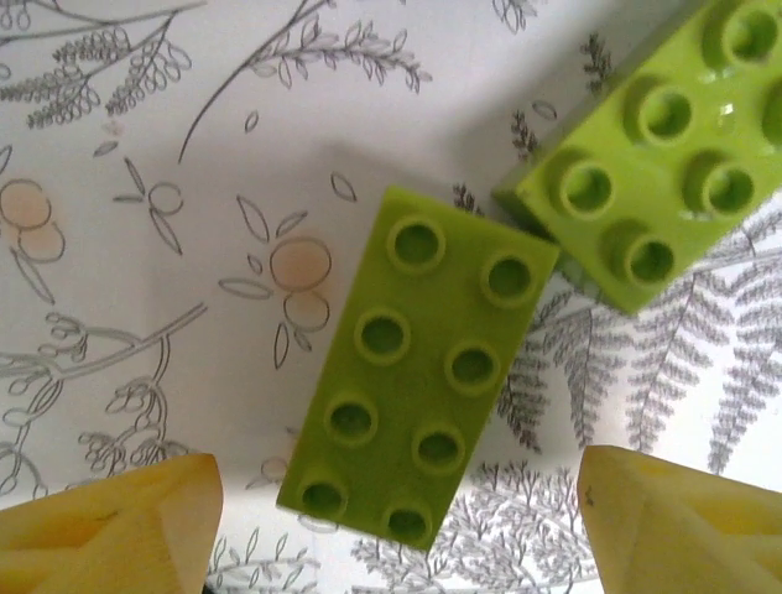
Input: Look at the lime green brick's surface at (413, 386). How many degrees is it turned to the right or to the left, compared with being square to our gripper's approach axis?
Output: 1° left
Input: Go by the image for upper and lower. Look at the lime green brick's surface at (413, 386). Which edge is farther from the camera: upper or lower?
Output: Lower
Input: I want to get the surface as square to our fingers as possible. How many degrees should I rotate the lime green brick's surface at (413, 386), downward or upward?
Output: Turn it 14° down
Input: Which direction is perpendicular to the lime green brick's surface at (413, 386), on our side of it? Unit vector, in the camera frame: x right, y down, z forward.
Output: [-0.02, 0.20, -0.98]
